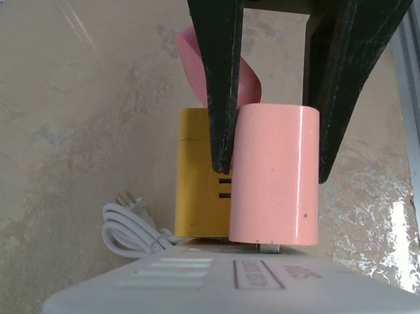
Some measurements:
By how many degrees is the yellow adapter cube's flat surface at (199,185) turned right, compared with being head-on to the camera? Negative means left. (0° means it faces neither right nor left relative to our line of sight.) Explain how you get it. Normal (right, down, forward): [-0.11, -0.19, -0.98]
Result: -8
